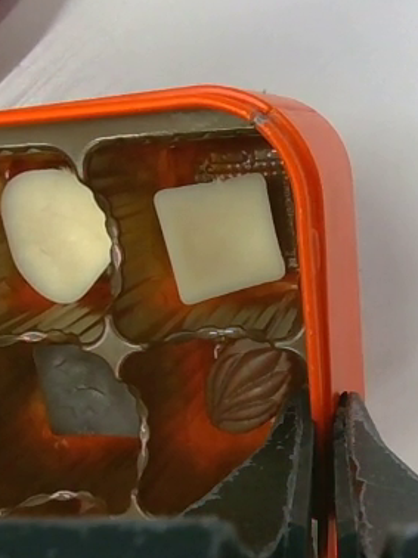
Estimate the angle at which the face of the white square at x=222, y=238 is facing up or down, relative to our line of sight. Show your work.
Normal (right, down, forward): x=-0.19, y=0.19, z=-0.96
Result: 8° down
